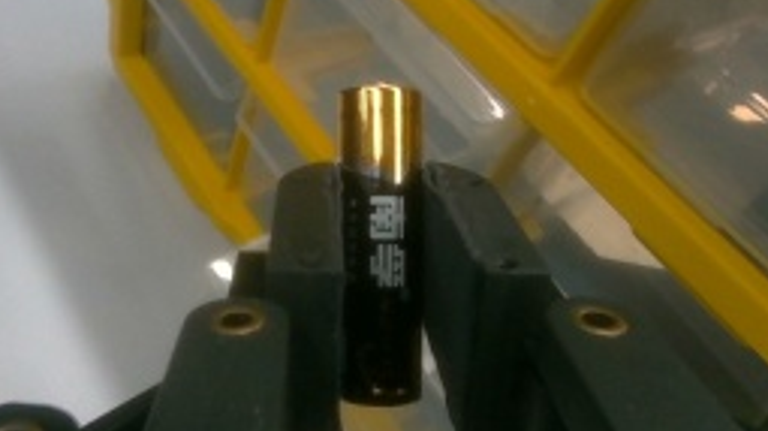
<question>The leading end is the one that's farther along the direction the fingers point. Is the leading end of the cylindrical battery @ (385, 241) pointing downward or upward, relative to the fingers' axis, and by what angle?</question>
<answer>63 degrees up</answer>
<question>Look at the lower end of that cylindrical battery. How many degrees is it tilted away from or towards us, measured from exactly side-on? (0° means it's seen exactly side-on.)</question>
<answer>3 degrees towards</answer>
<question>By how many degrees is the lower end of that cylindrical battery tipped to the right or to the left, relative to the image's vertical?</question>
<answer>1 degree right</answer>
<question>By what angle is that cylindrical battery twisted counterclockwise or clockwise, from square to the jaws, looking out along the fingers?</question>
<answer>0 degrees</answer>
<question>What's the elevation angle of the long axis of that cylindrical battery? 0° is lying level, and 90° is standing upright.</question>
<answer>30 degrees</answer>
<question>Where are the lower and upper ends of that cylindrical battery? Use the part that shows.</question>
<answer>(387, 405) and (382, 85)</answer>
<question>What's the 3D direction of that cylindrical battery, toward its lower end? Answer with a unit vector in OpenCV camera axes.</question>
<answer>(0.01, 1.00, -0.08)</answer>
